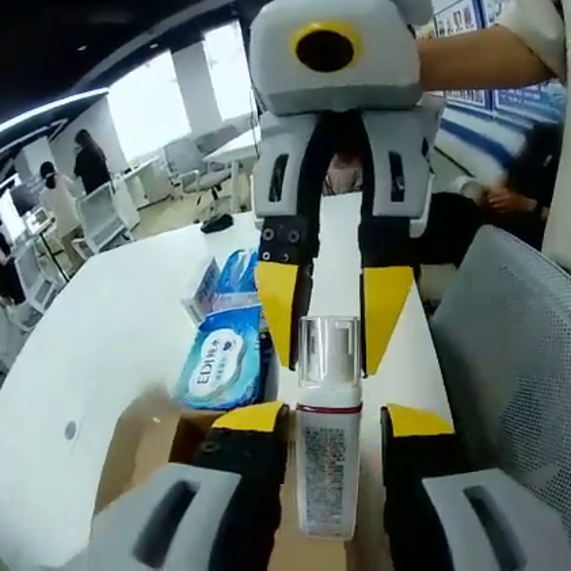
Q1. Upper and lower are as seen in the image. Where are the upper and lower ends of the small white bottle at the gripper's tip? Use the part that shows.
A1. [328, 317] and [324, 539]

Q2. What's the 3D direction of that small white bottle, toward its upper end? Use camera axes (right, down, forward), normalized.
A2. [0.06, -0.97, 0.23]

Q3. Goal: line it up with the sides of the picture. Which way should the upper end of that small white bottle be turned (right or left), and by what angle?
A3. turn it 1 degree left

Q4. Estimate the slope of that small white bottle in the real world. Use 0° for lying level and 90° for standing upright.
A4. 35 degrees

